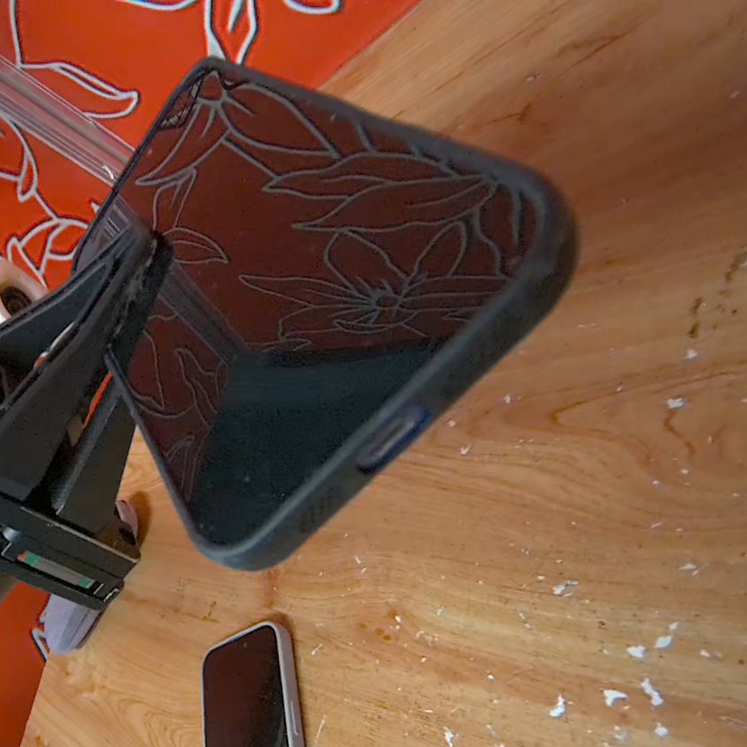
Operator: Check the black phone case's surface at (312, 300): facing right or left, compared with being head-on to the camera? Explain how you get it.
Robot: Normal (right, down, forward): x=-0.50, y=-0.46, z=-0.73
Result: left
